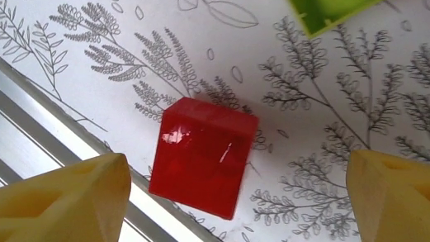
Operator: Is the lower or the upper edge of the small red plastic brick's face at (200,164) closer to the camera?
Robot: the upper edge
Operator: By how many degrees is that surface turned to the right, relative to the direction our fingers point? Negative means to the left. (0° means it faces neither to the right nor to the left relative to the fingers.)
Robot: -12
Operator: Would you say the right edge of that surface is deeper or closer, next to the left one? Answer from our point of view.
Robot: closer
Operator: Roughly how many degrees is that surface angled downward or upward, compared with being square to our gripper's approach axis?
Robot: 21° upward
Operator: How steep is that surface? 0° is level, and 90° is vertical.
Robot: 1°
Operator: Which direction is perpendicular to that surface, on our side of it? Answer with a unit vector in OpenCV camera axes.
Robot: x=-0.25, y=0.30, z=-0.92
